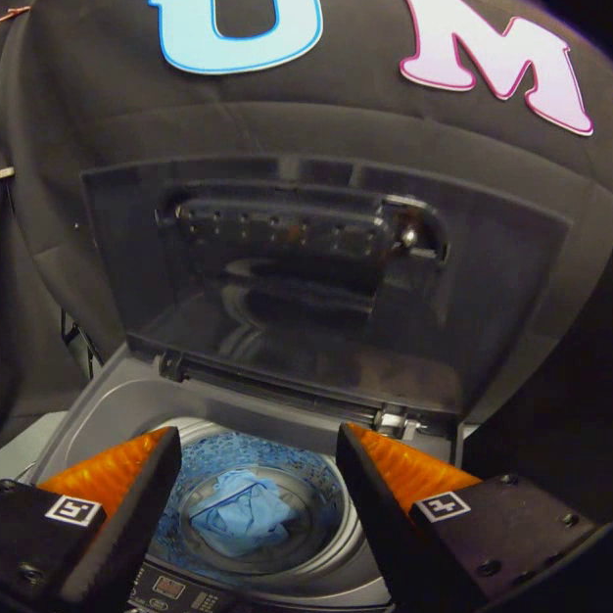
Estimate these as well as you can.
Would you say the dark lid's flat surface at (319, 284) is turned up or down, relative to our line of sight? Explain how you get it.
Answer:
Normal (right, down, forward): (-0.27, 0.52, -0.81)
Result: Down.
